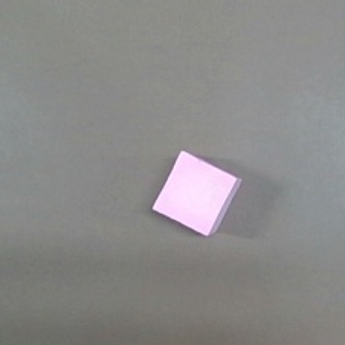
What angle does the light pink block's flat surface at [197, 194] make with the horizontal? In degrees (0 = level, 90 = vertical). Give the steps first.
Normal (right, down, forward): [-0.20, -0.04, -0.98]
Up: [-0.23, -0.02, -0.97]
Result: 3 deg
